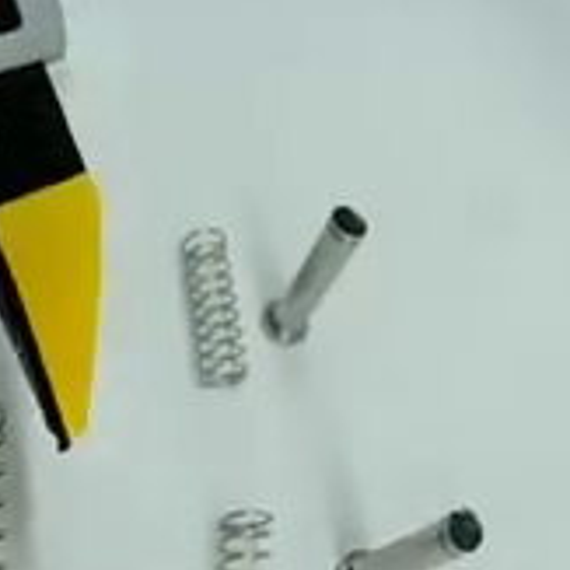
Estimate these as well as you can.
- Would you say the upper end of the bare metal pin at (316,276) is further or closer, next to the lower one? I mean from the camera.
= closer
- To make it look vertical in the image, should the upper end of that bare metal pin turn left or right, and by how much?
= turn it left by 33°
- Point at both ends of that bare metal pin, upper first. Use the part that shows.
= (356,211) and (274,339)
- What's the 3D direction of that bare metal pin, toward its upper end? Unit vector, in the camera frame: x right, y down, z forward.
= (0.33, -0.52, -0.79)
